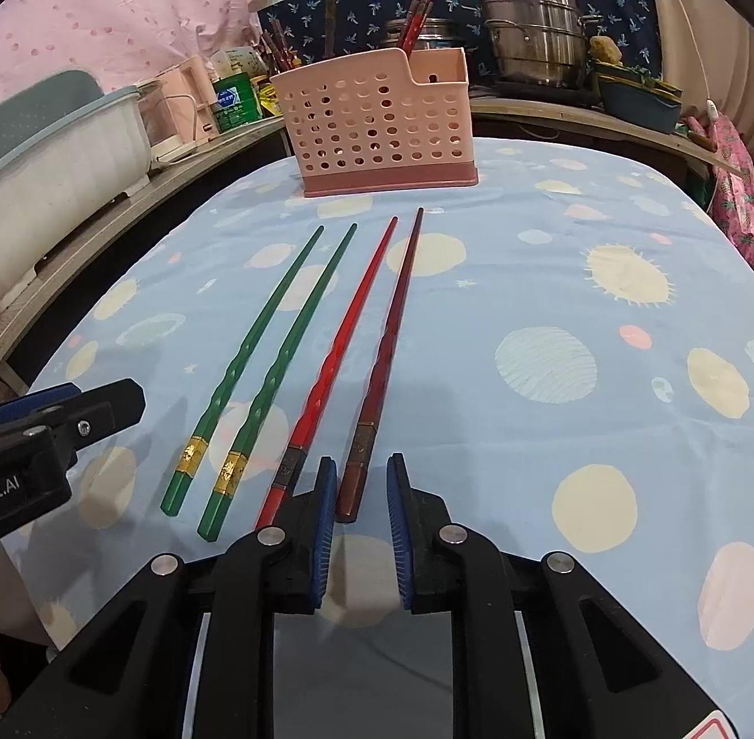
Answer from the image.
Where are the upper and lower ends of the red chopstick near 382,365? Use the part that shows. 420,208 and 342,522
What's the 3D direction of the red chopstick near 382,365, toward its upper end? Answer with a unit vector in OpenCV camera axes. [0.20, -0.76, 0.62]
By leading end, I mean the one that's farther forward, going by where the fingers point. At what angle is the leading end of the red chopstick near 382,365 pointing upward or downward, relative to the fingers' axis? Up by 38°
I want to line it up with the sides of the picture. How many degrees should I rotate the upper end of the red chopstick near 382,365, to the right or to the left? Turn it left by 14°
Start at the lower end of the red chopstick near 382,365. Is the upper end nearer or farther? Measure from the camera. Farther
